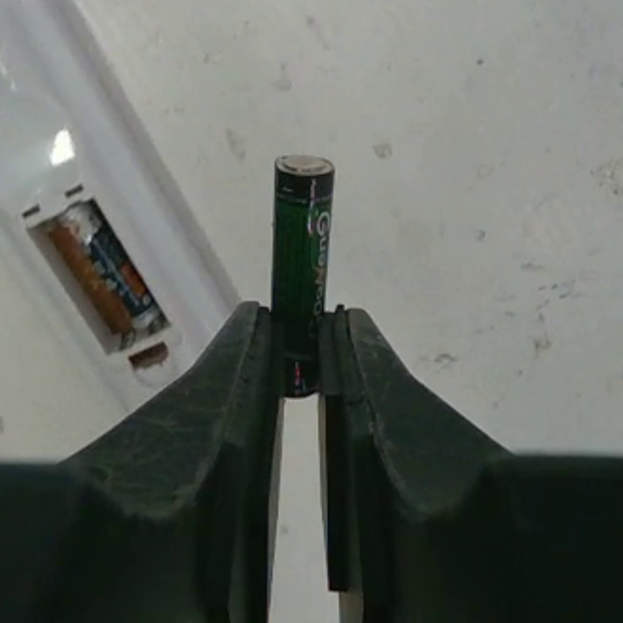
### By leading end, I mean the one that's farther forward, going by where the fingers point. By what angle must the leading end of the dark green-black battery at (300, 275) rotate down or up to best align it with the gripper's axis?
turn it down by 57°

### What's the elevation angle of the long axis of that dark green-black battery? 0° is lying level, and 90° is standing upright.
4°

